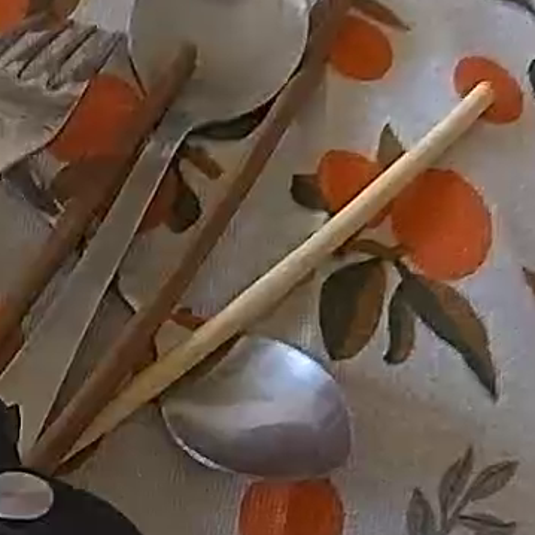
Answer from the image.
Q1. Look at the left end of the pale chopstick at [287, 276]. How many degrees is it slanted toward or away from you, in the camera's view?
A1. 31° toward

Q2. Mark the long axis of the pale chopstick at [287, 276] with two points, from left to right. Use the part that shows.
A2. [65, 446] and [491, 87]

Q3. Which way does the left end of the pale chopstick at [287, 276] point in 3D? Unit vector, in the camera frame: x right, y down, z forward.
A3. [-0.70, 0.55, -0.46]

